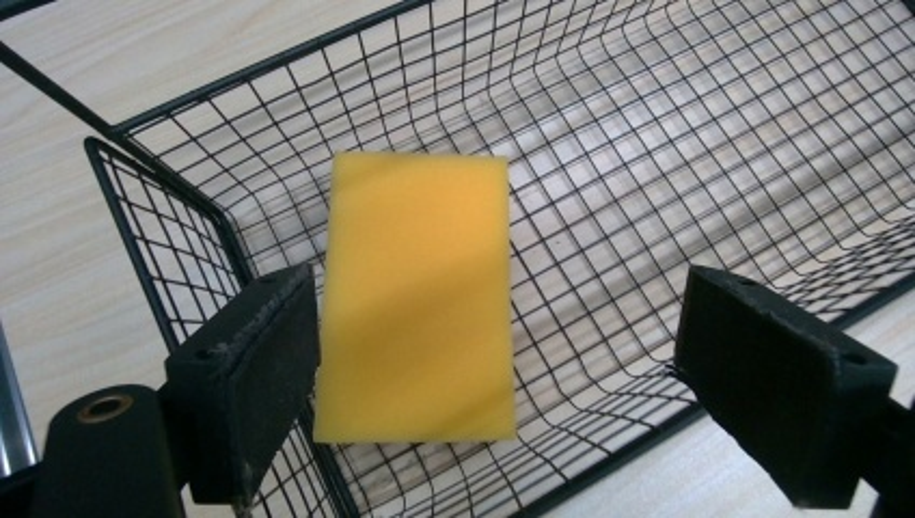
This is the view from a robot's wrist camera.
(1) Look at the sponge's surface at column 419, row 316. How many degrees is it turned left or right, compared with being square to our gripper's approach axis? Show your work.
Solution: Normal (right, down, forward): x=0.04, y=-0.23, z=-0.97
Fingers: x=0.00, y=-0.30, z=0.95
Result: 3° right
